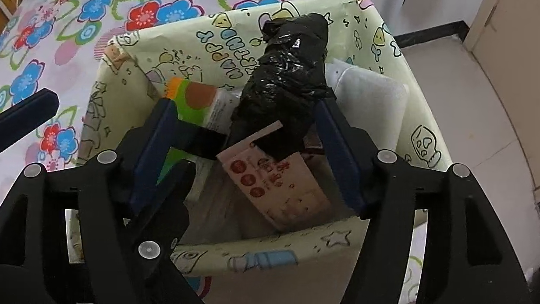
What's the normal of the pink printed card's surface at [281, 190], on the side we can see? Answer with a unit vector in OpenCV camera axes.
[0.11, 0.52, -0.85]
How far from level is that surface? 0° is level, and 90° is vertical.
51 deg
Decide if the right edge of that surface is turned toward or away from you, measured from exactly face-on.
away
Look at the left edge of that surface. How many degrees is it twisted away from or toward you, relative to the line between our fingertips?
1 deg toward
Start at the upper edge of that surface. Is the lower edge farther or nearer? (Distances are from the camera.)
farther
